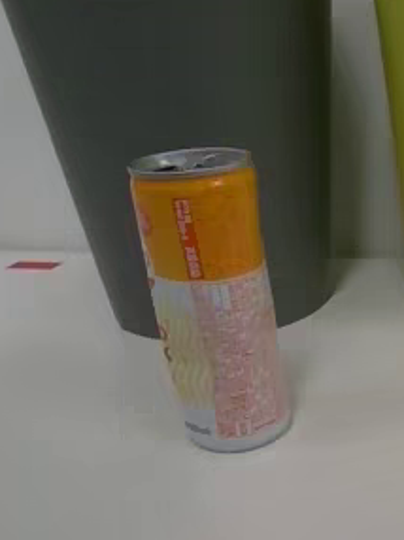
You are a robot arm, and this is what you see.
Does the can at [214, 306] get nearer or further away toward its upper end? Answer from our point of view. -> nearer
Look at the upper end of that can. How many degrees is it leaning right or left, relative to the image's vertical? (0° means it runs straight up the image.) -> 12 deg left
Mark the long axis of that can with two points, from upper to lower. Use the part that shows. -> [182, 149] and [244, 450]
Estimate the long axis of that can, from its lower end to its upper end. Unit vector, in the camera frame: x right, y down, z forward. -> [-0.17, -0.93, -0.32]
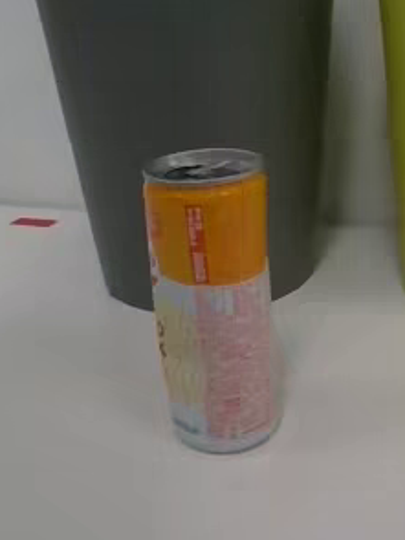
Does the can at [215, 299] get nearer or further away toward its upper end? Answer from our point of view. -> nearer
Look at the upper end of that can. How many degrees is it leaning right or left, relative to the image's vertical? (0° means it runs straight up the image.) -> 5 deg left
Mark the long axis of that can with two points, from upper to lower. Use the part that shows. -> [201, 149] and [229, 452]
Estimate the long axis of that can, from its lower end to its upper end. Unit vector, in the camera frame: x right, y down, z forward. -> [-0.09, -0.91, -0.41]
